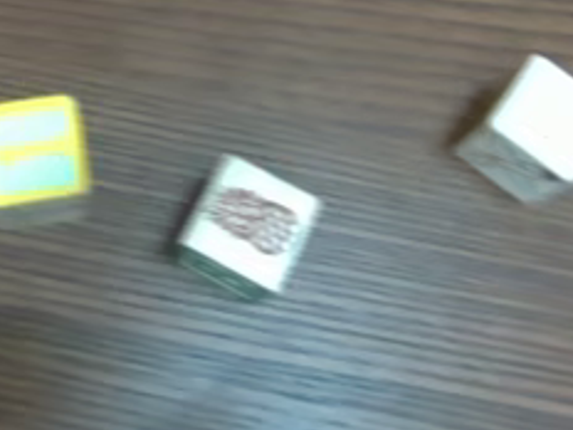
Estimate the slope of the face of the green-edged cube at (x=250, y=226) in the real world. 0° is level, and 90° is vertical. 2°
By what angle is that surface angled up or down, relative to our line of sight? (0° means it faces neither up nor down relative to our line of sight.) 12° up
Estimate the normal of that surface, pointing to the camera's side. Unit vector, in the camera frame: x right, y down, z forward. (0.21, -0.22, -0.95)
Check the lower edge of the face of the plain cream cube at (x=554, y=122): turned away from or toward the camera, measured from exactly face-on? toward the camera
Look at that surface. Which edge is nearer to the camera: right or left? the left edge
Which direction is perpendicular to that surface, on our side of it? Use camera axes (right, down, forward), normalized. (0.18, -0.19, -0.96)
